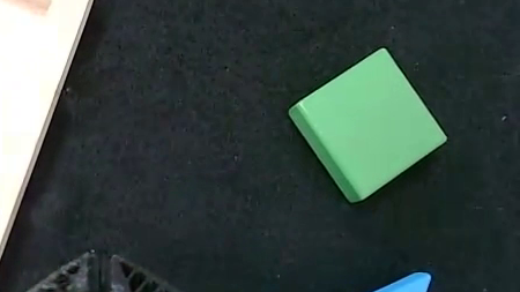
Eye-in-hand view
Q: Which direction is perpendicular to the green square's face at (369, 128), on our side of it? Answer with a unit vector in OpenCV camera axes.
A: [0.32, -0.22, -0.92]
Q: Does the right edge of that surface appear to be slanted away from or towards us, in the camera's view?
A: Away from us
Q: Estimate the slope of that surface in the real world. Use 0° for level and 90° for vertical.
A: 2°
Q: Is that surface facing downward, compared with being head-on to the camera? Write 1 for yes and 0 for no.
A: 0
